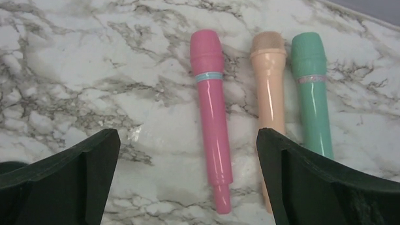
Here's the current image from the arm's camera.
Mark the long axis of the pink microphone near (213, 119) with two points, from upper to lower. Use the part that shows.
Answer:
(203, 29) and (223, 213)
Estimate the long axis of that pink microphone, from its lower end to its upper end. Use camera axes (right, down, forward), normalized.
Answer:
x=-0.10, y=-0.99, z=0.11
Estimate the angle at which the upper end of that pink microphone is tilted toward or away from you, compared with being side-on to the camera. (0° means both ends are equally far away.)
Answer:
5° away
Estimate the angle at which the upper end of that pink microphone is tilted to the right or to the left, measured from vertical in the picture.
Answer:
6° left
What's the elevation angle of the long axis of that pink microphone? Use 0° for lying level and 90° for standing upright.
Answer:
4°
